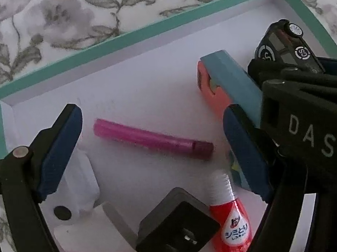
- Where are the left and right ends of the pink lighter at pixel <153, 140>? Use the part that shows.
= <94, 125> and <212, 152>
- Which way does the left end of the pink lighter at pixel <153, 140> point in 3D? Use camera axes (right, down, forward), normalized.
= (-0.98, -0.22, -0.02)
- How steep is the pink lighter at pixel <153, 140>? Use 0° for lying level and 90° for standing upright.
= 1 degree
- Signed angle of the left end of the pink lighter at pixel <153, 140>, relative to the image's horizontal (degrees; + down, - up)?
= -13
